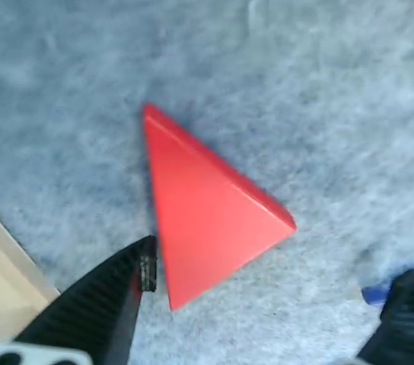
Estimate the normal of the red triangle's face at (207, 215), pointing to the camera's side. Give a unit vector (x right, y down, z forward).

(0.03, 0.58, -0.82)

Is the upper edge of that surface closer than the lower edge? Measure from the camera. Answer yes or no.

Yes

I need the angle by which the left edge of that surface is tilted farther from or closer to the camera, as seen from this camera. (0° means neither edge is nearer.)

Closer to the camera by 2 degrees

